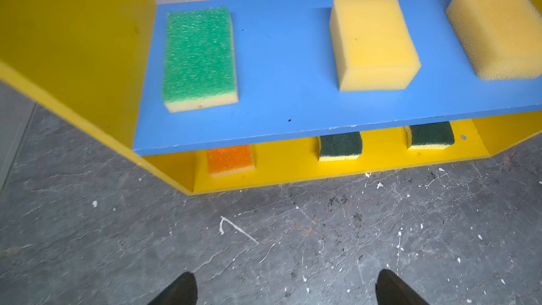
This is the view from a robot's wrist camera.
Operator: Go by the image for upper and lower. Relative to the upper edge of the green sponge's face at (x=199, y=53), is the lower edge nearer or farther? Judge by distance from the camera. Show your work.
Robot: Normal (right, down, forward): [-0.08, -0.44, -0.90]
Result: nearer
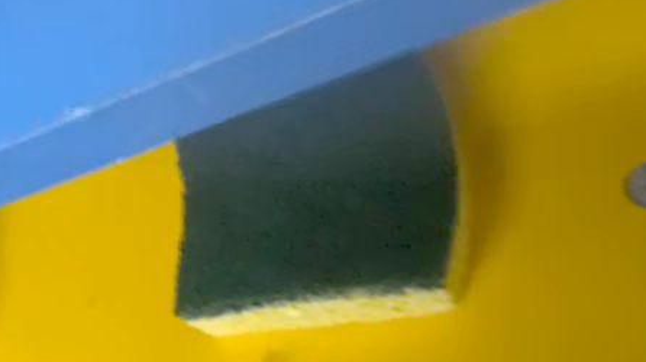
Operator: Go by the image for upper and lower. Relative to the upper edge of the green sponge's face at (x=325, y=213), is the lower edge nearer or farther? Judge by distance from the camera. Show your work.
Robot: Normal (right, down, forward): [-0.37, -0.33, -0.87]
Result: nearer
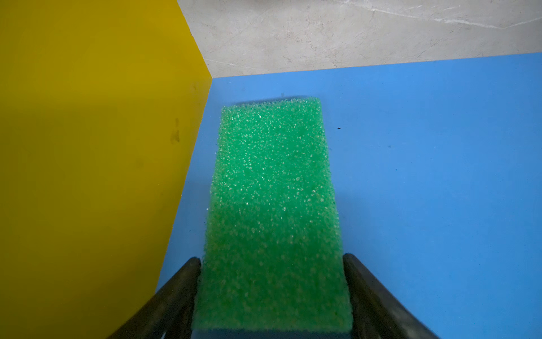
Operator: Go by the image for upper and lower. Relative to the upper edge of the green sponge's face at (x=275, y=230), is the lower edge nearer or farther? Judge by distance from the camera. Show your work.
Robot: Normal (right, down, forward): [-0.08, -0.44, -0.89]
Result: nearer
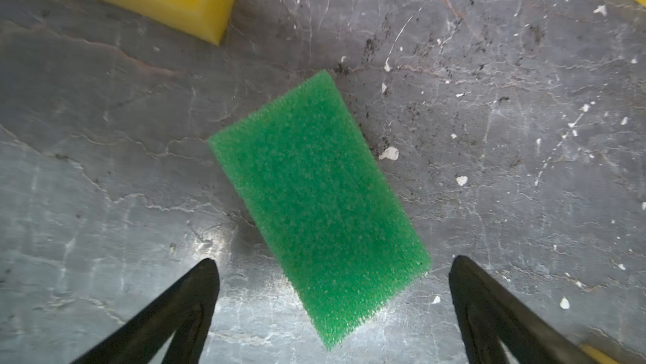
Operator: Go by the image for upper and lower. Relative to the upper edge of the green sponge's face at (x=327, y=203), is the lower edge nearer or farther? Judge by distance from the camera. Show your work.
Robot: Normal (right, down, forward): [0.12, 0.13, -0.98]
Result: farther
